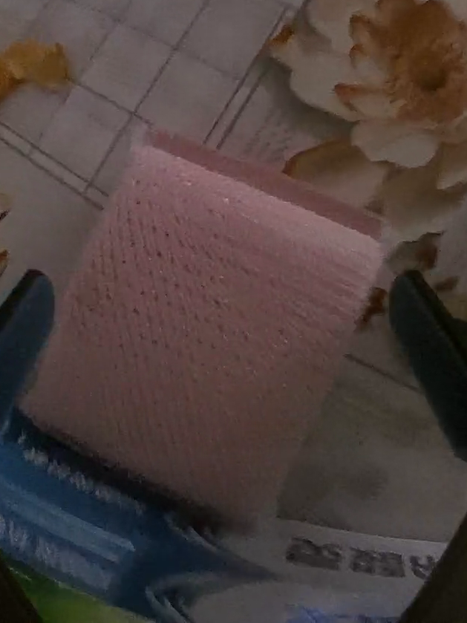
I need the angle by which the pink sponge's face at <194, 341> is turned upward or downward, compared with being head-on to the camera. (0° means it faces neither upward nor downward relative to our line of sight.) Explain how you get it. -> Normal (right, down, forward): [-0.08, 0.14, -0.99]
Result: 12 degrees downward.
